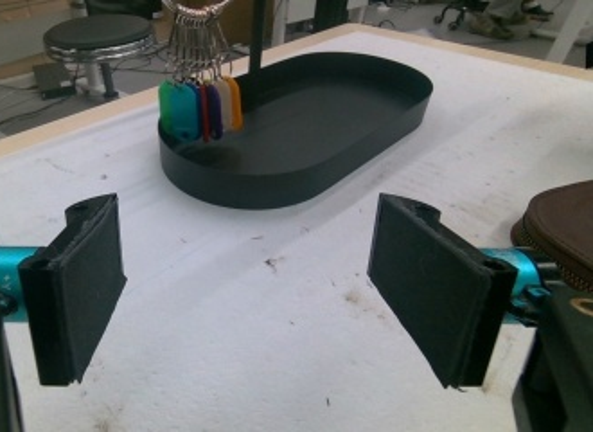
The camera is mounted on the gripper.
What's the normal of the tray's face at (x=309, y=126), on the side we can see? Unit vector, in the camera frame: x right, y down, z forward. (0.13, -0.76, -0.64)
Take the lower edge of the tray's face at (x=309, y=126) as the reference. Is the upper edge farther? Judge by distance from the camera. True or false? true
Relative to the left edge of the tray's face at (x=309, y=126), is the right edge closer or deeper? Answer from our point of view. deeper
